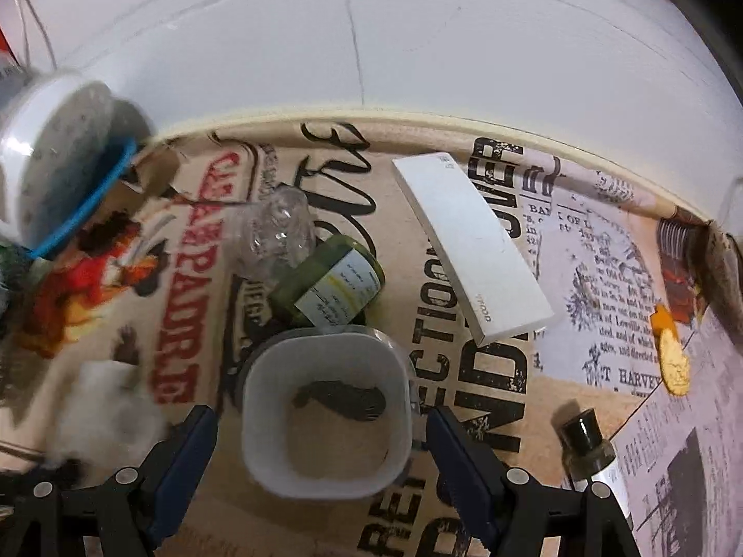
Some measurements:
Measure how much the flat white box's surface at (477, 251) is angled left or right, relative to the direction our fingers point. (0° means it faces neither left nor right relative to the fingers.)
14 degrees left
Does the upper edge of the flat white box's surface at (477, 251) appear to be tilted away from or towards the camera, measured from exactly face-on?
away
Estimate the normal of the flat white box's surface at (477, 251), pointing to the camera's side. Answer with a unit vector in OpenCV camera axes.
x=-0.05, y=-0.56, z=-0.83
